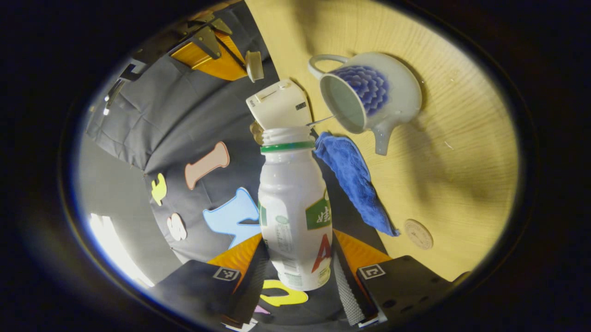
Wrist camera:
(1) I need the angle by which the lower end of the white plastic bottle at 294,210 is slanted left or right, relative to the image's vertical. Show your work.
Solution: Ends: lower 306,290; upper 284,127
Result: 8 degrees right
